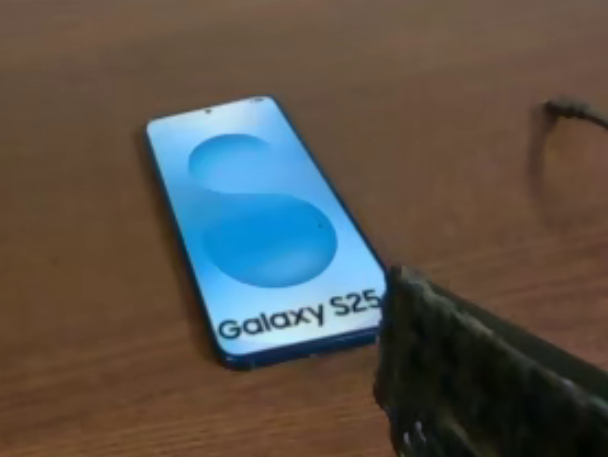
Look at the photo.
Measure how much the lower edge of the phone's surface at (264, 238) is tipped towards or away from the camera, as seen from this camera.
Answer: Towards by 44 degrees.
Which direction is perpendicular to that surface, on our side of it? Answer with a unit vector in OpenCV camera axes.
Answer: [-0.01, -0.70, -0.71]
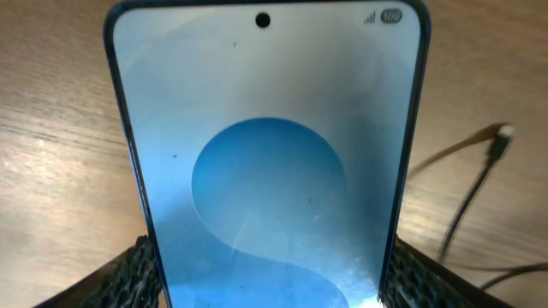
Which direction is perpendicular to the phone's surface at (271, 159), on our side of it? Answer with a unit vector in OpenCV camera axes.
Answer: [-0.02, 0.36, -0.93]
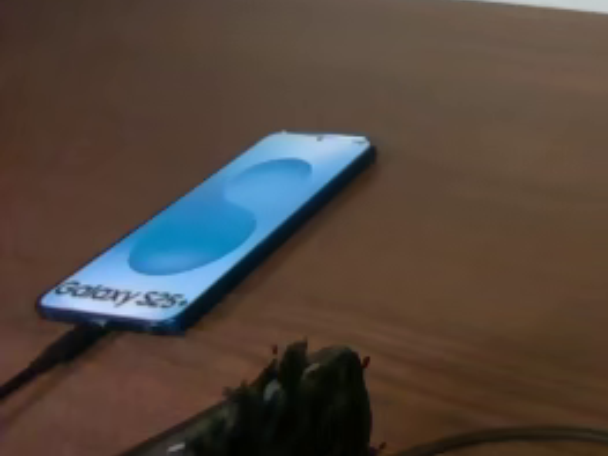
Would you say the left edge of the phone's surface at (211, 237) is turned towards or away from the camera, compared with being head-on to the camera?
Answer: Away.
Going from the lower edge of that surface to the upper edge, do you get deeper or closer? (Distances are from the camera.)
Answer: Deeper.
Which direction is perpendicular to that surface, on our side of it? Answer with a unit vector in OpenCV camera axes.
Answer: [-0.28, -0.81, -0.52]
